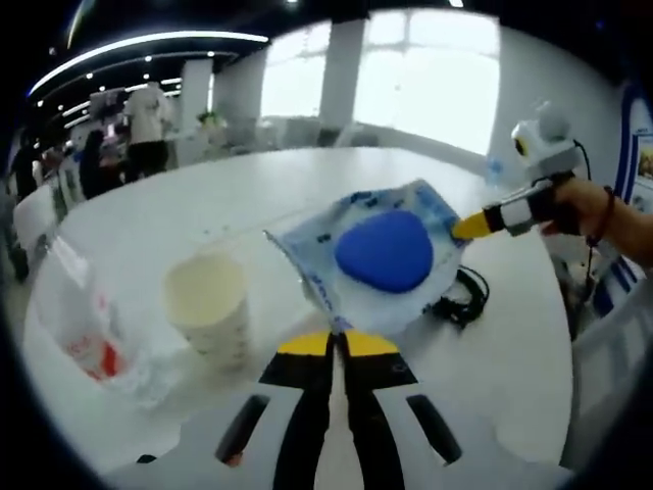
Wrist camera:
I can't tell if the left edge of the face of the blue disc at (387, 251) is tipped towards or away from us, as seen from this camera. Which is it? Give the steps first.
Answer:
Normal (right, down, forward): x=0.15, y=-0.59, z=-0.80
Result: towards
